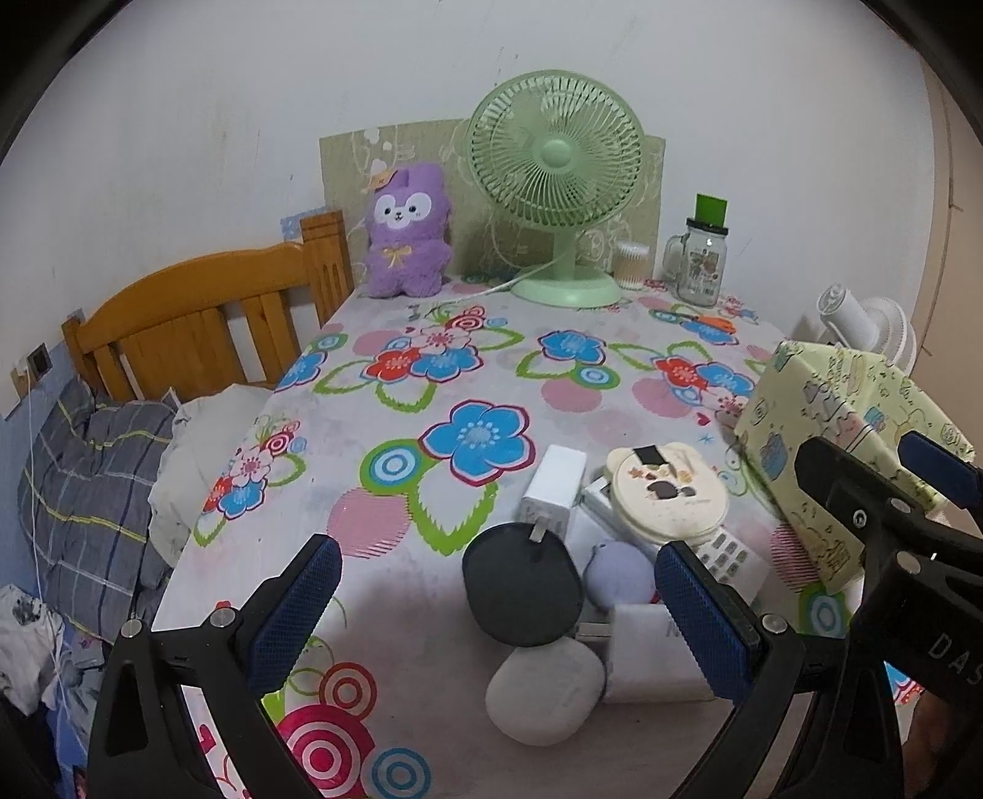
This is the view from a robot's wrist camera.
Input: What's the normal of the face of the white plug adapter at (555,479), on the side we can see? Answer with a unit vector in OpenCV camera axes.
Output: [0.02, -0.81, -0.59]
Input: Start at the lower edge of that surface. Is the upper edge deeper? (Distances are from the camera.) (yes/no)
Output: Yes.
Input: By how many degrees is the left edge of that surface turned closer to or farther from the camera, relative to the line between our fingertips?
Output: Closer by 1 degree.
